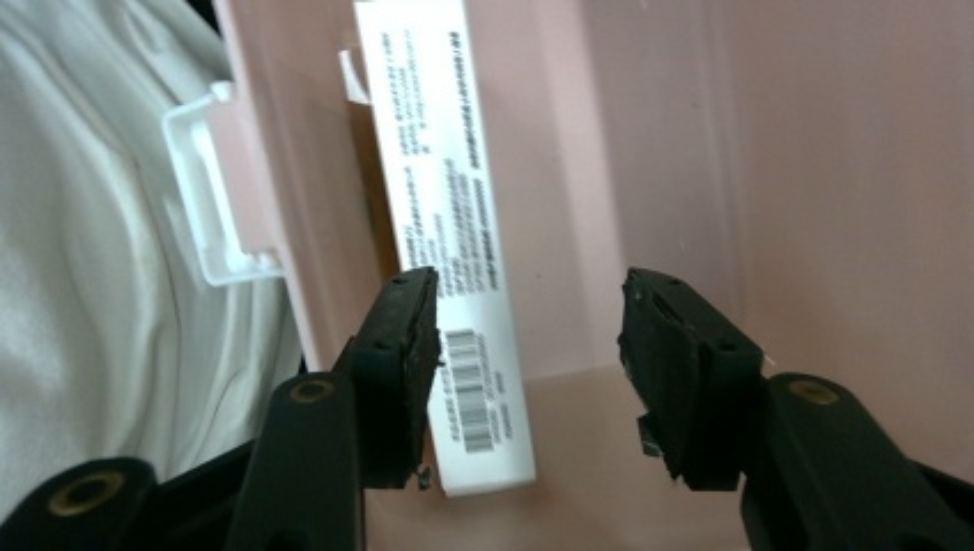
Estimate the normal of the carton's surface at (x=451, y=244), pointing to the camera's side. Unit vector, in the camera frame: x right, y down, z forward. [-0.03, 0.15, -0.99]
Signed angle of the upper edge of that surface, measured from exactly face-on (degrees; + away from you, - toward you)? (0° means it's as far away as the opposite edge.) -5
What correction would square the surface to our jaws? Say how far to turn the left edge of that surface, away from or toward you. Turn it 2° toward me
